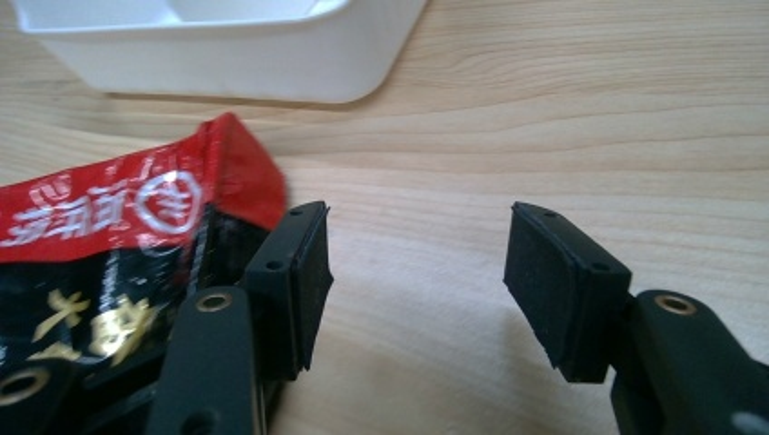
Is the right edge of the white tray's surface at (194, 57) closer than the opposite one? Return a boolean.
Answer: true
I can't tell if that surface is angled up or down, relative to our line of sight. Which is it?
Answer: down
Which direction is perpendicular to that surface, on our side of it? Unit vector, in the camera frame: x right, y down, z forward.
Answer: [-0.33, 0.88, -0.35]
